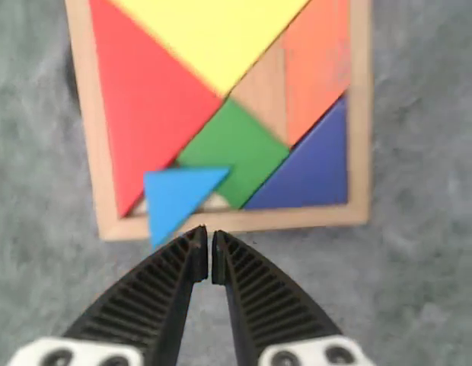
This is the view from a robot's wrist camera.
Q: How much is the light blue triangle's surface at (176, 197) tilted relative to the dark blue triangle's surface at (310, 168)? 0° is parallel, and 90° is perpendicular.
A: 3 degrees
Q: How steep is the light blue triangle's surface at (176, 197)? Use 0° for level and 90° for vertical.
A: 0 degrees
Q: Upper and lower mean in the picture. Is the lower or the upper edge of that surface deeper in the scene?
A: lower
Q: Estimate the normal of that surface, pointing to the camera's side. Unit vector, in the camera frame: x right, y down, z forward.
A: (0.07, 0.15, -0.99)
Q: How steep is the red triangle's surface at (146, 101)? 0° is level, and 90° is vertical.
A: 1 degree
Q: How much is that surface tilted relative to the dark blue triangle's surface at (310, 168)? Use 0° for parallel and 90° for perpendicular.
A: 4 degrees
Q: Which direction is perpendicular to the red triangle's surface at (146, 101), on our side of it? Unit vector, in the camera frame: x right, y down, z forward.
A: (0.05, 0.14, -0.99)
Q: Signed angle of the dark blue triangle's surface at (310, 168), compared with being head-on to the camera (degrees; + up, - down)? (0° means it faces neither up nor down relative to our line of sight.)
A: -8
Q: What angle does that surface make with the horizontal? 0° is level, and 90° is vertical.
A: 3 degrees
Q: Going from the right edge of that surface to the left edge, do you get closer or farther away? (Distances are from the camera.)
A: closer
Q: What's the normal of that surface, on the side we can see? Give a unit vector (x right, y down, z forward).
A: (0.11, 0.18, -0.98)
